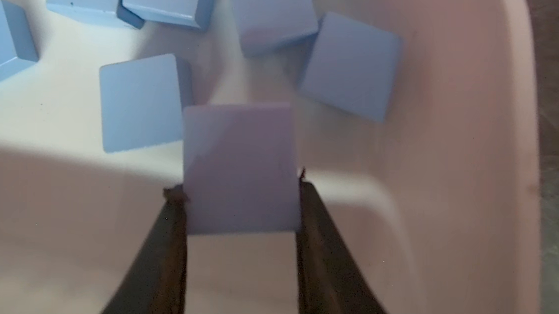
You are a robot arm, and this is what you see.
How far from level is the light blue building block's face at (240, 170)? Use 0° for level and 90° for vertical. 3 degrees.
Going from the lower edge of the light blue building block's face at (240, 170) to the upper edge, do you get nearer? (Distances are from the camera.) Yes.
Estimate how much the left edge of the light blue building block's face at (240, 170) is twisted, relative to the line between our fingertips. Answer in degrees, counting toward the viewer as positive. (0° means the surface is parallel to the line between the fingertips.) -1
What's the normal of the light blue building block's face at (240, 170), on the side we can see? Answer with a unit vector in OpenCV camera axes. [0.10, 0.17, -0.98]
